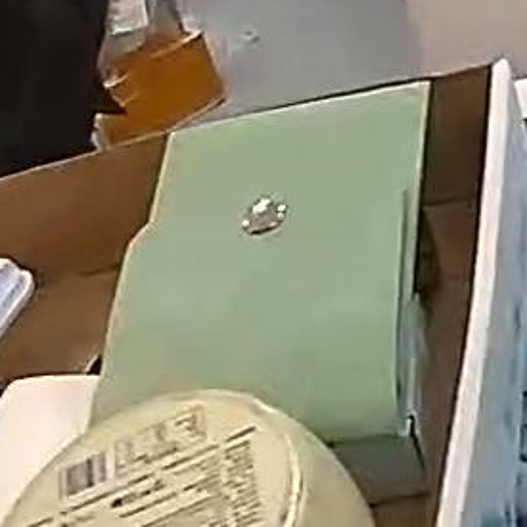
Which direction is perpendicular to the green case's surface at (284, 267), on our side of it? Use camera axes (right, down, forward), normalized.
x=-0.36, y=-0.64, z=-0.68
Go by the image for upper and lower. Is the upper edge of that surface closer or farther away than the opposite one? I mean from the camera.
Farther away
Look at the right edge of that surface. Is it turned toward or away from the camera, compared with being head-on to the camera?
Toward the camera
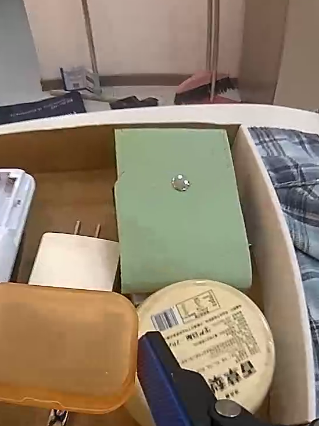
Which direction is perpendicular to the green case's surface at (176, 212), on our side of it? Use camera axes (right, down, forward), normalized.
x=0.11, y=-0.44, z=-0.89
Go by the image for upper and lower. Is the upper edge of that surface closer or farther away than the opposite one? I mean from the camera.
Farther away
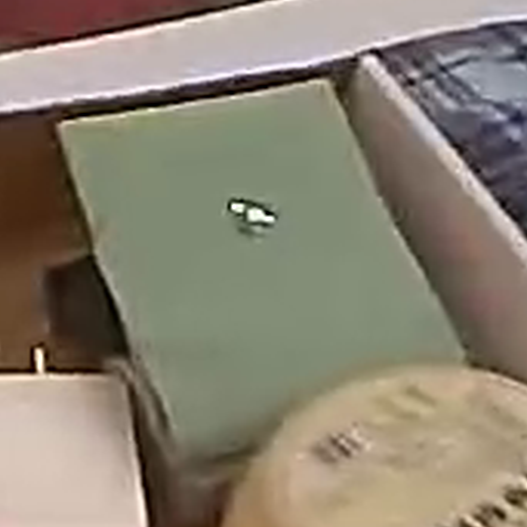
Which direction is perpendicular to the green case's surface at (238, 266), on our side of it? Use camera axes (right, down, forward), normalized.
x=0.23, y=-0.58, z=-0.78
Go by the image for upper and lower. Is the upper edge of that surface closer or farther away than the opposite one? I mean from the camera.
Farther away
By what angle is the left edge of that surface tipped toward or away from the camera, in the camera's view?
16 degrees toward the camera
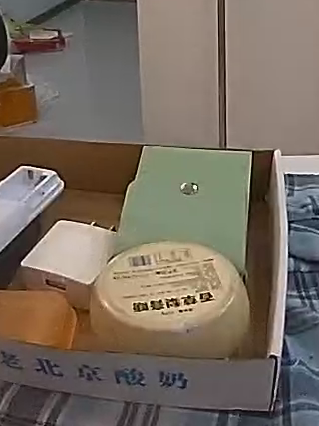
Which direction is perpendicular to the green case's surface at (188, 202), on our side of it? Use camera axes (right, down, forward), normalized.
x=-0.05, y=-0.70, z=-0.71
